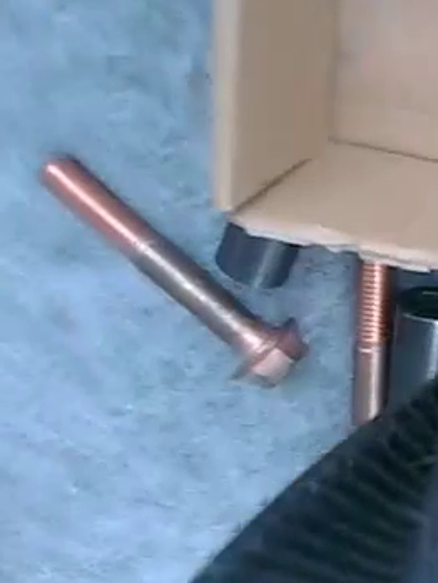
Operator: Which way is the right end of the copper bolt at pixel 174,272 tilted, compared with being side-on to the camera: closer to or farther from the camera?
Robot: closer to the camera
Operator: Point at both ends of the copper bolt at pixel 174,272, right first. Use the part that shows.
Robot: 288,370 and 47,163
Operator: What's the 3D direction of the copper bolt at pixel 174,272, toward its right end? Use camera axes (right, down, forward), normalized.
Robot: (0.72, 0.68, -0.10)
